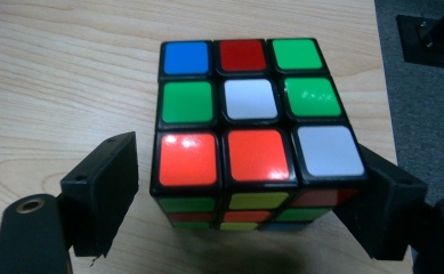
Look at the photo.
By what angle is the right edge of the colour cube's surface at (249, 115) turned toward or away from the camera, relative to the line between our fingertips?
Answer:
2 degrees toward the camera
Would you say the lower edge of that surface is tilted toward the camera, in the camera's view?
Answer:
Yep
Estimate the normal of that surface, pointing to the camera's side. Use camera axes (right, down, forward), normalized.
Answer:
x=0.04, y=-0.45, z=-0.89
